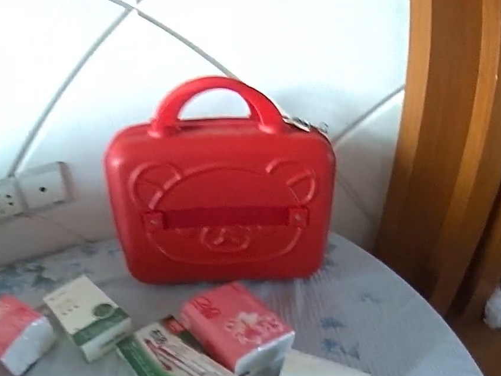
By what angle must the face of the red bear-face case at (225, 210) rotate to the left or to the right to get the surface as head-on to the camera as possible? Turn it 4° to the left
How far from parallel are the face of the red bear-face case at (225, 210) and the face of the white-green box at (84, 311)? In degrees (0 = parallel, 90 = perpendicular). 87°
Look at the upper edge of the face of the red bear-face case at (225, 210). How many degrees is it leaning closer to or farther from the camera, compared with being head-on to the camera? 24° closer to the camera
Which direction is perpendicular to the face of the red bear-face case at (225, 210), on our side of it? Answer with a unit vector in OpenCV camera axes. (0.12, 0.34, -0.93)
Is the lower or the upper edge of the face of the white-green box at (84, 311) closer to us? The lower edge
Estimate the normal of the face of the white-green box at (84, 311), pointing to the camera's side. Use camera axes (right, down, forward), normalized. (0.03, -0.92, -0.40)
